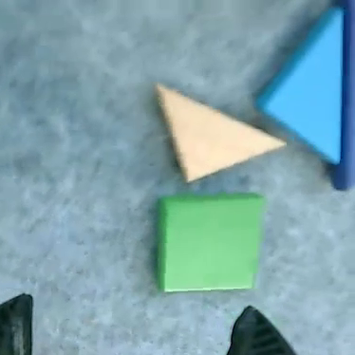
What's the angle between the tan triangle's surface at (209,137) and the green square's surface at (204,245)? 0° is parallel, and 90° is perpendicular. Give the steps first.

Normal (right, down, forward): x=0.25, y=0.25, z=-0.94
Other normal: x=0.25, y=0.20, z=-0.95
Result: 3°

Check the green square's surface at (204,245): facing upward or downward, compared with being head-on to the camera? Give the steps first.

Normal (right, down, forward): x=0.25, y=0.20, z=-0.95
Result: down

